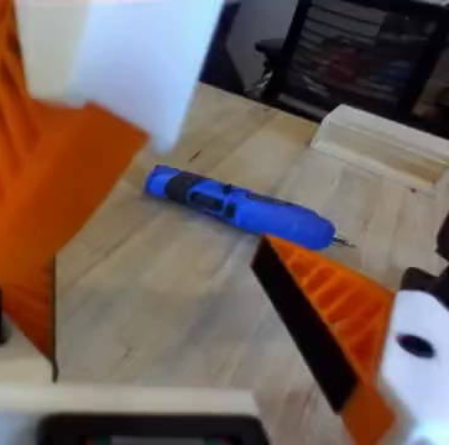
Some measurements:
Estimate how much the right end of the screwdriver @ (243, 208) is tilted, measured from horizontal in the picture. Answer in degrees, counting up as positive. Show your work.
Ends: right (354, 245); left (147, 176)
Result: -19
